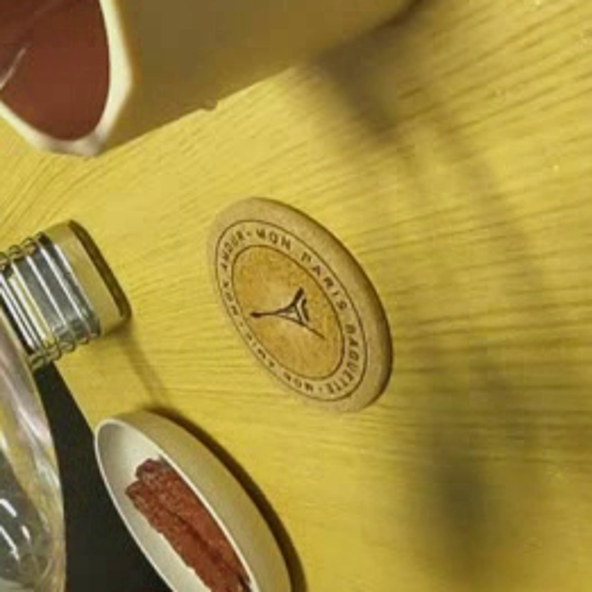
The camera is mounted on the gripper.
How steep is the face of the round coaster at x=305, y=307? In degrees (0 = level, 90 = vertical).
1°
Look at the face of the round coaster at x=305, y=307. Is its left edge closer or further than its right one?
further
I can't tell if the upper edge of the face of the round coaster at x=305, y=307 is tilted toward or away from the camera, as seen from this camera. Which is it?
toward
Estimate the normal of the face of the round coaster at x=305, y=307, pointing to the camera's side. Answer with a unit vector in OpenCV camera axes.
[-0.71, 0.43, -0.55]
